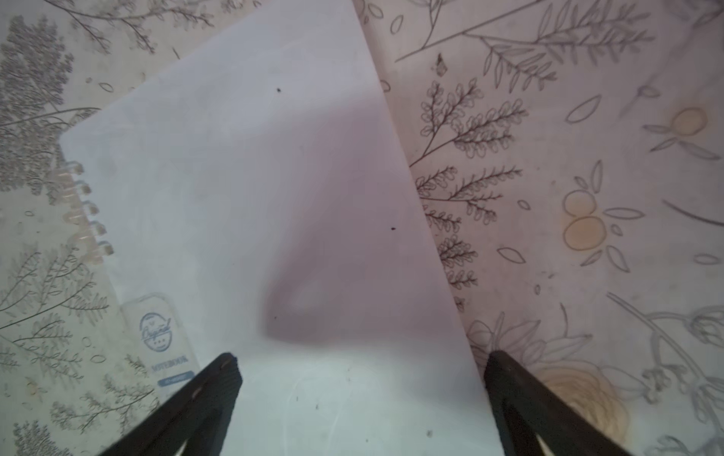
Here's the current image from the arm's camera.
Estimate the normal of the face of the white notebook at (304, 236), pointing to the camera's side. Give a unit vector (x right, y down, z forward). x=-0.17, y=0.11, z=-0.98
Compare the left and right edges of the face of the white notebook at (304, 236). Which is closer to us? Right.
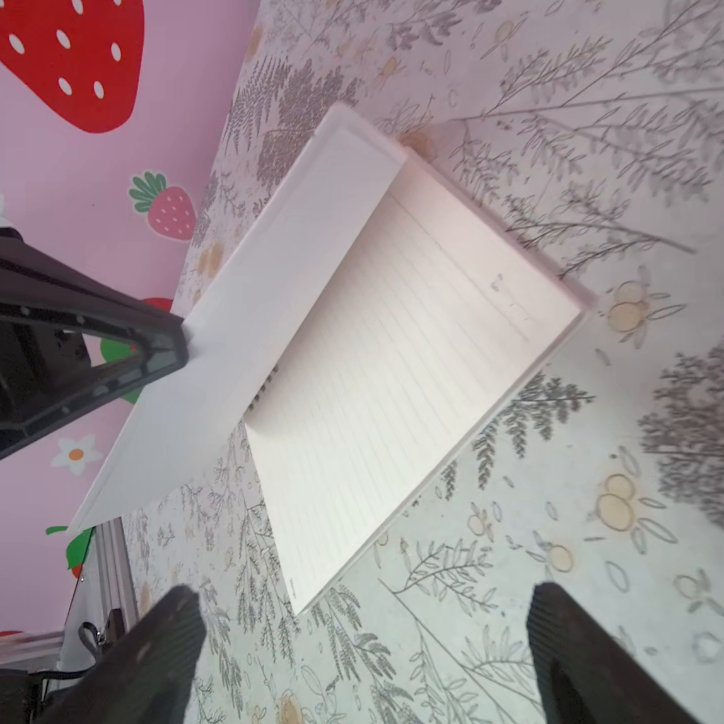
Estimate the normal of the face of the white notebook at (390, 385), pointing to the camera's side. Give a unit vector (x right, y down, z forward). x=-0.75, y=-0.19, z=-0.64
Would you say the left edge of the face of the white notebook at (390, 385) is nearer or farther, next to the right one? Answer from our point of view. Farther.
